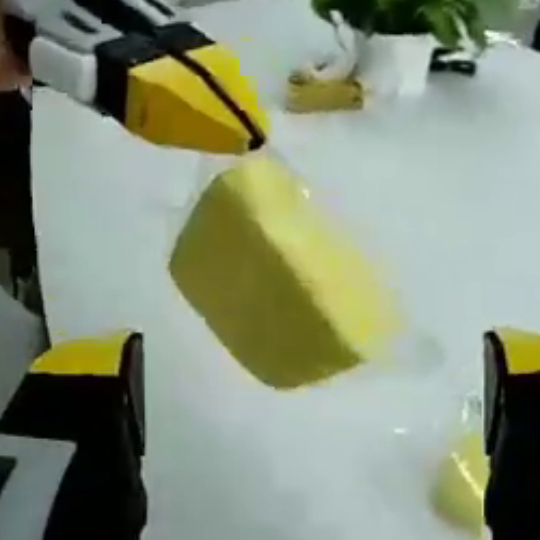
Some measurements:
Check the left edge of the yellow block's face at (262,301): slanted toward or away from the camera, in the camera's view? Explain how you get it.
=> Normal (right, down, forward): (-0.64, 0.40, -0.66)
Result: away
